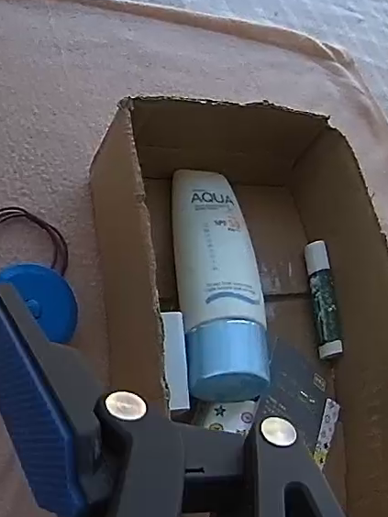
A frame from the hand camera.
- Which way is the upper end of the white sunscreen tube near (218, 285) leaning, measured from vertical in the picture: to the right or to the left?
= left
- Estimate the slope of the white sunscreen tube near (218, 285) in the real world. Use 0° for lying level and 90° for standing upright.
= 12°
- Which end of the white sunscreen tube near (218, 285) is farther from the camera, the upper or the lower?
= upper
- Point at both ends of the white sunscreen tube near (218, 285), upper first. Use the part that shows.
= (194, 165) and (231, 407)
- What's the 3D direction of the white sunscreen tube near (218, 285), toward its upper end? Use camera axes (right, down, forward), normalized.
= (-0.14, -0.76, 0.63)
